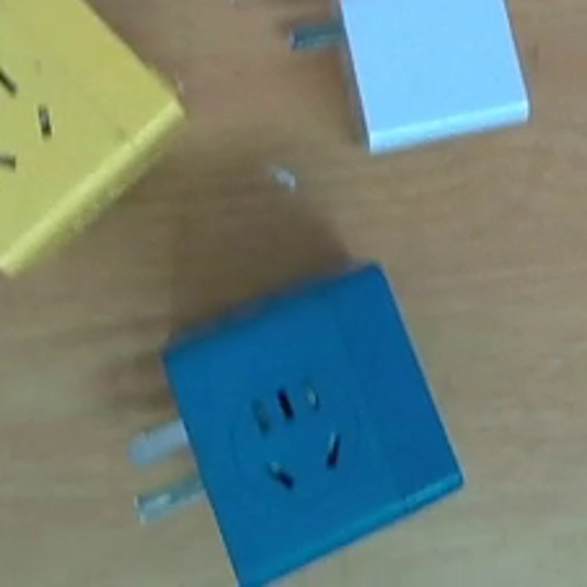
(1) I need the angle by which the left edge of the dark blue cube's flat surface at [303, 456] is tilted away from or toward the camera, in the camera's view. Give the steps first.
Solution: Normal (right, down, forward): (0.08, 0.06, -1.00)
Result: 5 deg toward
